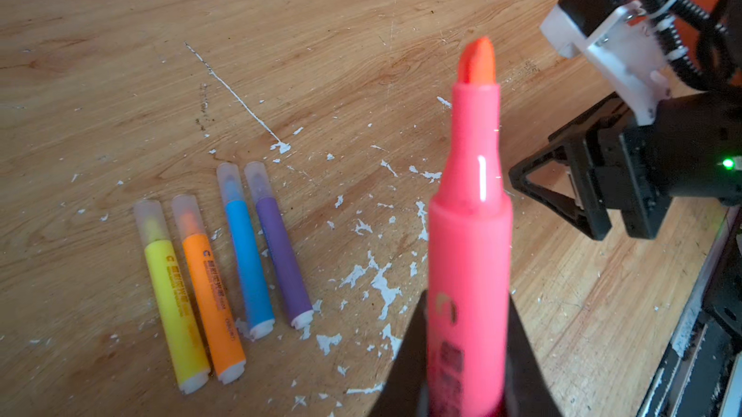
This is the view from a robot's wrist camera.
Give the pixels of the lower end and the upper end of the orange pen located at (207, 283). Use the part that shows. (234, 380) and (182, 194)
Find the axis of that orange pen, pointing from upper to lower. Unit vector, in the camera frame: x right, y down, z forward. x=0.48, y=0.80, z=-0.36
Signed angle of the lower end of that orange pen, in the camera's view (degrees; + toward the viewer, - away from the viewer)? 24
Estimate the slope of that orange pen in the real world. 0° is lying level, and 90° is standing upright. 1 degree
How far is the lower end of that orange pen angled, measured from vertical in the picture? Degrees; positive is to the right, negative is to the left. 16
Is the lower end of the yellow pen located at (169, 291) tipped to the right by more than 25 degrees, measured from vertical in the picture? no
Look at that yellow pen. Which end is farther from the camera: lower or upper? upper
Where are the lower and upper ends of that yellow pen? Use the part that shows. (197, 389) and (143, 200)
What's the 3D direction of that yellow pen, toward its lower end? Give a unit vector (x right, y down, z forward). x=0.52, y=0.78, z=-0.35
